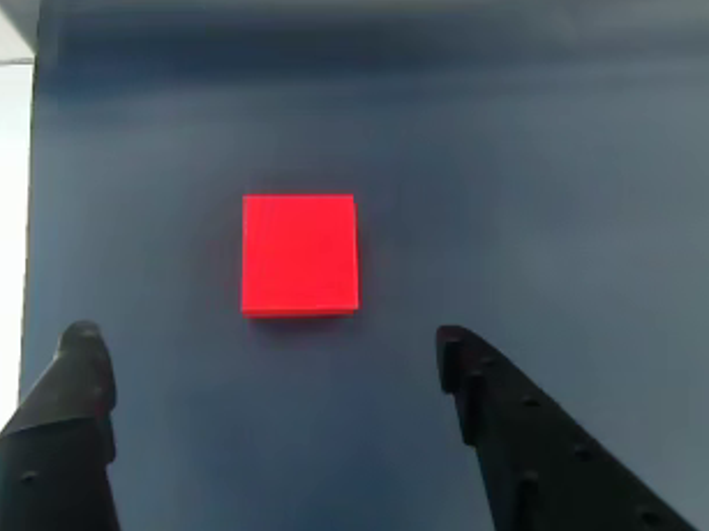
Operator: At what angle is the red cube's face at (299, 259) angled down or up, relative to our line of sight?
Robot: Up by 8°
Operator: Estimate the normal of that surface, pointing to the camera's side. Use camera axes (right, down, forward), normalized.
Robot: x=0.14, y=-0.12, z=-0.98
